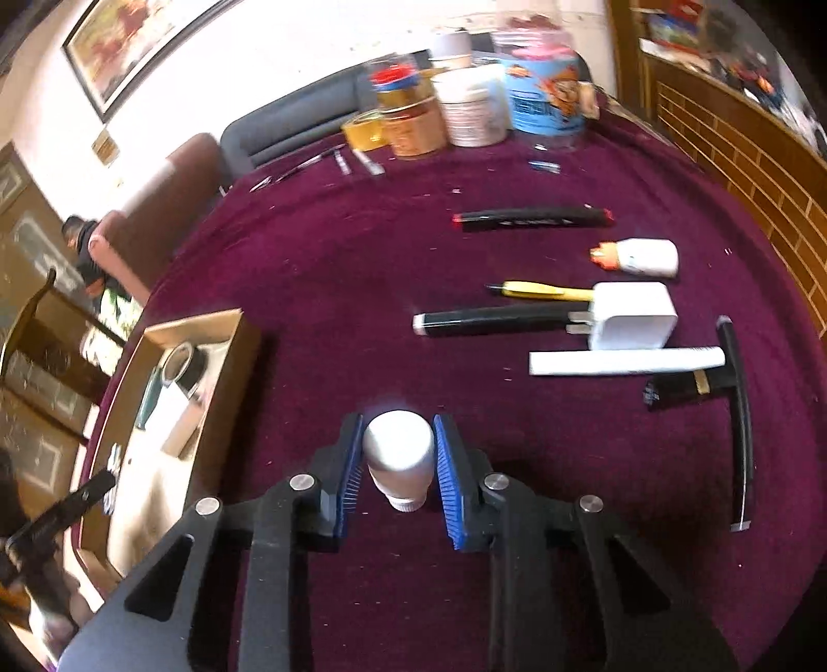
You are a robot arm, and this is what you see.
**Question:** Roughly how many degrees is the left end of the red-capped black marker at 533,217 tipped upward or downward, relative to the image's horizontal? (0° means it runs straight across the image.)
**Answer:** Down by 2 degrees

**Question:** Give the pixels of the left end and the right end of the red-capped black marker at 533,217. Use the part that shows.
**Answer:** 453,222 and 613,218

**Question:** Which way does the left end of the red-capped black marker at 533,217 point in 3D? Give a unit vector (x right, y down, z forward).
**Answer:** x=-0.95, y=0.01, z=0.31

